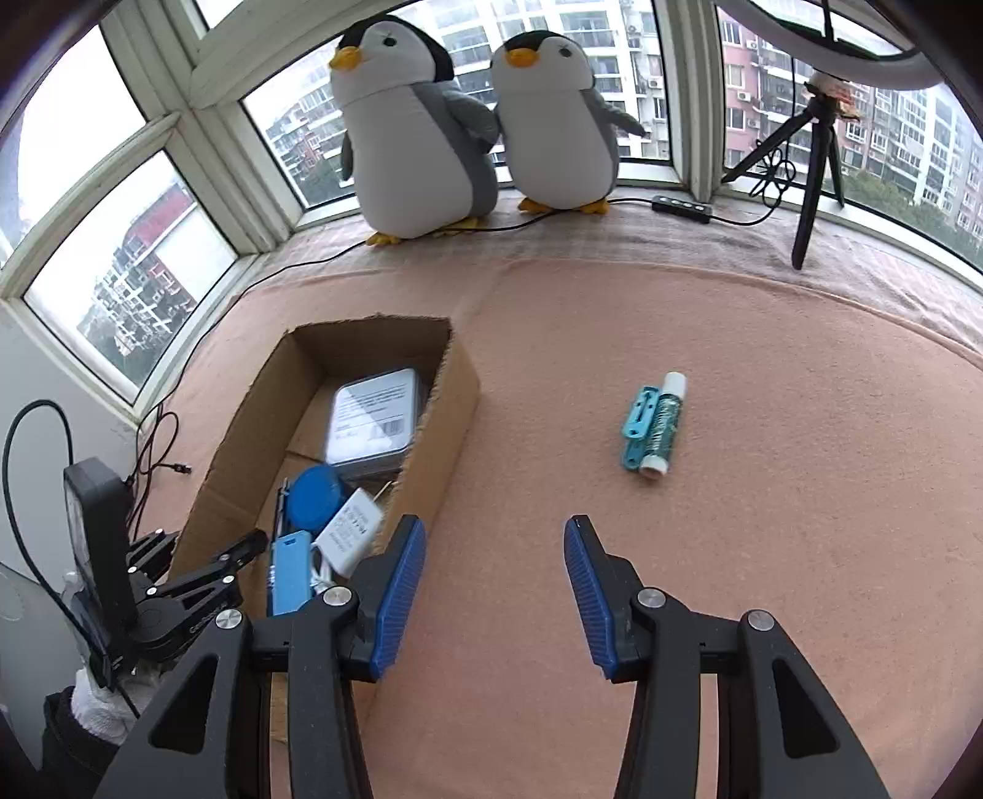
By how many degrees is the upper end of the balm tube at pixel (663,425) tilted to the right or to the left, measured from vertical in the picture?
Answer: right by 14°
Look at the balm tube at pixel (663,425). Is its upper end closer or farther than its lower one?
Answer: farther
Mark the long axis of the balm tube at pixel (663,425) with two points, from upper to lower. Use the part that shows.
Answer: (676,371) and (649,478)
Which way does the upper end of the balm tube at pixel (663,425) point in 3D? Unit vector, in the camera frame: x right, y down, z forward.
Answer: [0.42, -0.80, 0.43]
